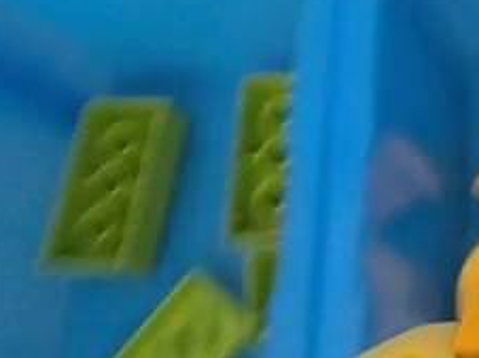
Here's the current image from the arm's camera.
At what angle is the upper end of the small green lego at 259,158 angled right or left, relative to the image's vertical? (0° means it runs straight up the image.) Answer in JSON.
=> {"direction": "right", "degrees": 5}
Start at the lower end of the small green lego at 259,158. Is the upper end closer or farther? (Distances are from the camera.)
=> Farther
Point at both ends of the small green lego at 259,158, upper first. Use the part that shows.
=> 267,73 and 251,246
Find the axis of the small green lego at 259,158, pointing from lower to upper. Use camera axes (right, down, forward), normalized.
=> x=0.07, y=-0.97, z=0.23
